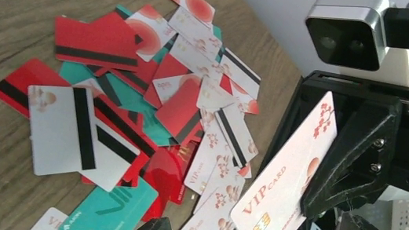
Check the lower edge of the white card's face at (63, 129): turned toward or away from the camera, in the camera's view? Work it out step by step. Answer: Normal (right, down, forward): (0.52, -0.36, -0.77)
Result: Toward
